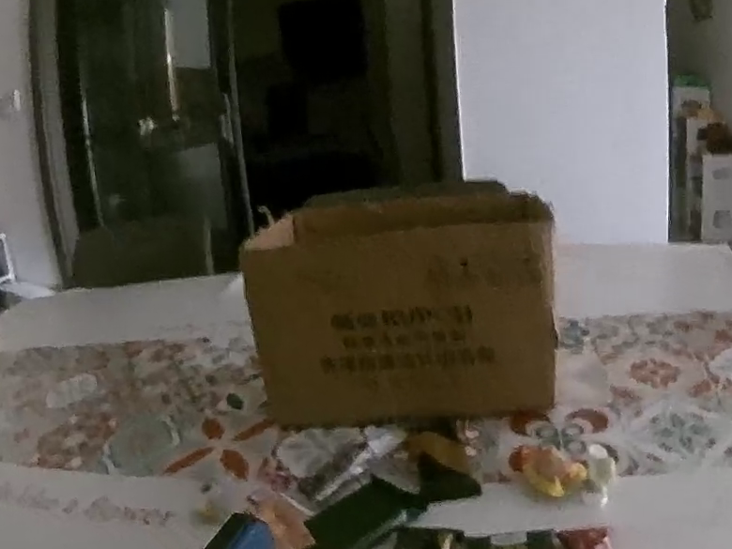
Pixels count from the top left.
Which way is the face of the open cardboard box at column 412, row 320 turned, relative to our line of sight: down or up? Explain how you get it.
Normal (right, down, forward): x=-0.17, y=0.30, z=-0.94
Result: down
